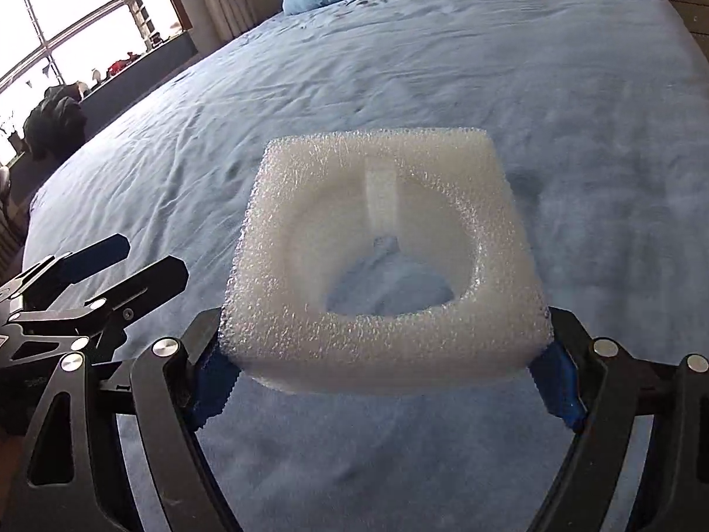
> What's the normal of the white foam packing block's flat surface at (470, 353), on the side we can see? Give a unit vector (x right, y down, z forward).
[-0.13, -0.52, -0.84]
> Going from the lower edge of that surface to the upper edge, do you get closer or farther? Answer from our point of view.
farther
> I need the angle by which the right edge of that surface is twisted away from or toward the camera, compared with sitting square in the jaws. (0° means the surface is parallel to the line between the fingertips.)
toward by 4°
